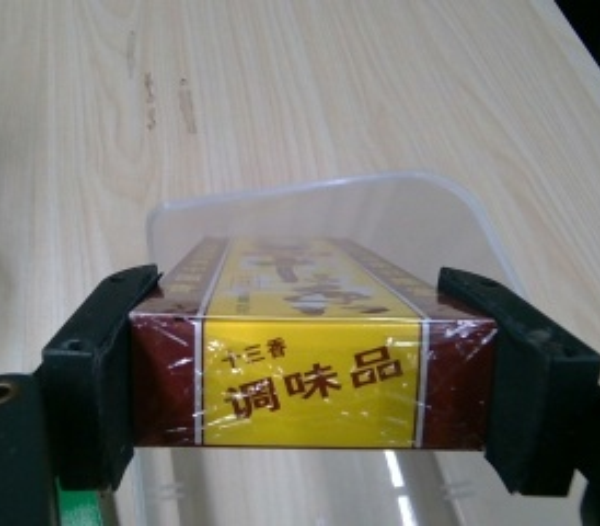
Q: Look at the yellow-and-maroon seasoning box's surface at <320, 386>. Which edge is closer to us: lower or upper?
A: The upper edge
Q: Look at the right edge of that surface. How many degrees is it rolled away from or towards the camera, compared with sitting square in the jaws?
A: 1 deg away from the camera
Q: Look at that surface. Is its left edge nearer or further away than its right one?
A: Nearer
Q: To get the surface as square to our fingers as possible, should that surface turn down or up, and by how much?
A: Turn it 4 deg down
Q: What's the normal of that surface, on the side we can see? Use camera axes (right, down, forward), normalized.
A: (0.13, 0.23, -0.96)
